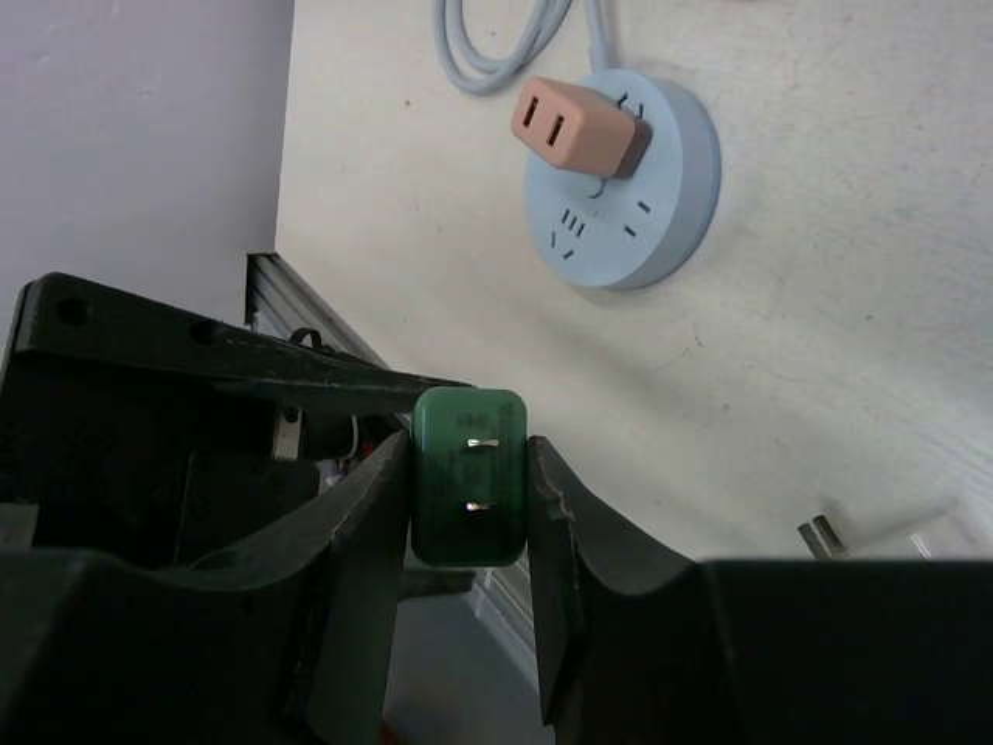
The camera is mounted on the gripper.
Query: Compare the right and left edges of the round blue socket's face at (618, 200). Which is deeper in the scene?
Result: The left edge
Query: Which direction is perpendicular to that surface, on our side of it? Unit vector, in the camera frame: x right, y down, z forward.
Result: (-0.78, 0.10, -0.62)
